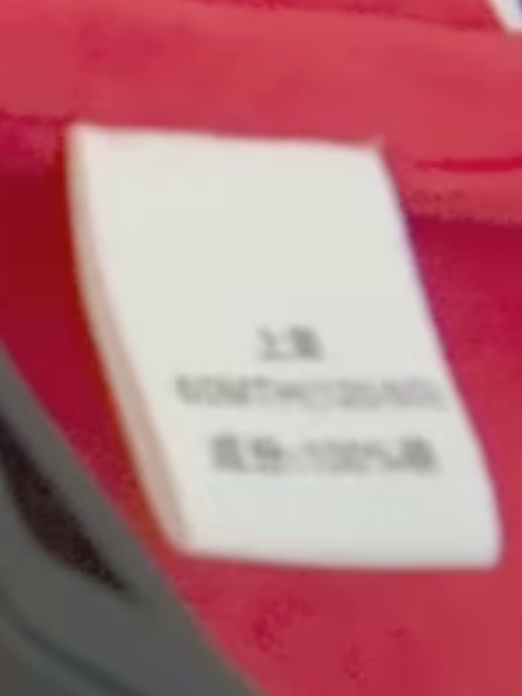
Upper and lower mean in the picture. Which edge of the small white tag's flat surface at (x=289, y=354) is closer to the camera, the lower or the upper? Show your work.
Normal (right, down, forward): (0.54, -0.45, -0.71)
Result: The lower edge.
